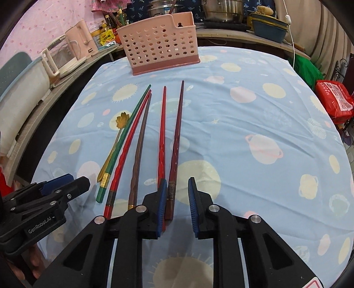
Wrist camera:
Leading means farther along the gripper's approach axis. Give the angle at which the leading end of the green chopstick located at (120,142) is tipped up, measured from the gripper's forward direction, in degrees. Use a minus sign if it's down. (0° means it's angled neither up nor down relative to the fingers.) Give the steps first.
Ends: upper (150,84); lower (98,202)
Axis, lower to upper (right, down, forward): x=0.17, y=-0.82, z=0.55
Fingers: x=0.01, y=-0.22, z=0.98
Result: 43
